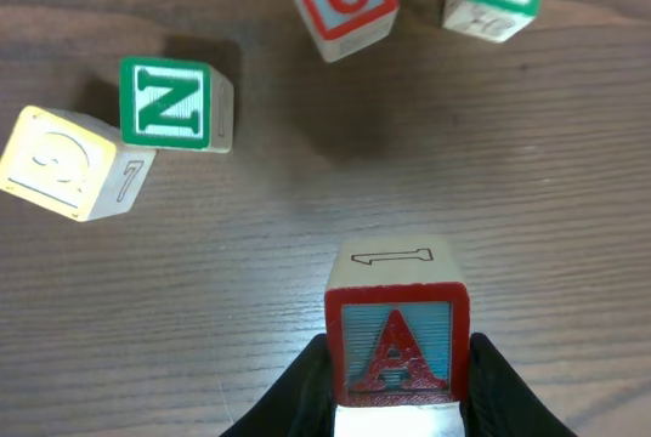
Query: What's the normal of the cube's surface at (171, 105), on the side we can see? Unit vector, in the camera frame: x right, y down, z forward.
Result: x=-0.02, y=0.14, z=-0.99
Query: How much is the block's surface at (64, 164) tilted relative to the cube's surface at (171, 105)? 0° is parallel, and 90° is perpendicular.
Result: 2°.
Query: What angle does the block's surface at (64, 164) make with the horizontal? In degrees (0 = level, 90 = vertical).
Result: 2°.
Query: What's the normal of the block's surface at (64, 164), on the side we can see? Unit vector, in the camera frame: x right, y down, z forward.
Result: x=-0.03, y=0.18, z=-0.98
